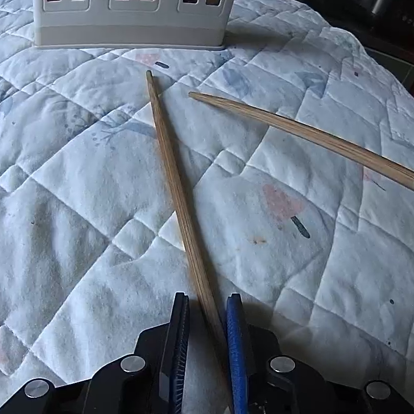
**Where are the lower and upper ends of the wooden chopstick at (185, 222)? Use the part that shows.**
(227, 373) and (148, 70)

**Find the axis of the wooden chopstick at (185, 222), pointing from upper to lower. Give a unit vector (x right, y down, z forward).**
(0.25, 0.79, -0.57)

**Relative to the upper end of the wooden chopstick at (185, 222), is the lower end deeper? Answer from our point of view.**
no

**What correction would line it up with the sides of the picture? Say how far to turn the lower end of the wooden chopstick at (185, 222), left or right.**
turn it 15 deg left

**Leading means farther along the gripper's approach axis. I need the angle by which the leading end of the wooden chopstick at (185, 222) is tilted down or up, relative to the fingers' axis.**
42 deg up

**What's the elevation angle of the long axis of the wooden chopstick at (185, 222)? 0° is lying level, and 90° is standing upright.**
0 deg

